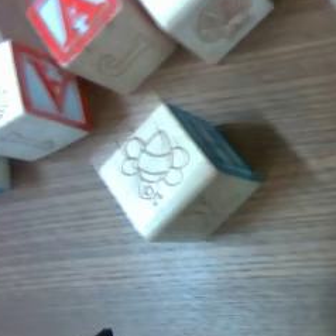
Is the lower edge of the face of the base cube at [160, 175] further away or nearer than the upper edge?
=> nearer
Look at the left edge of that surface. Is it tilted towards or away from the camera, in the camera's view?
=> away from the camera
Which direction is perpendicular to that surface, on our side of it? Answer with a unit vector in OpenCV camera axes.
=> [-0.57, -0.14, -0.81]
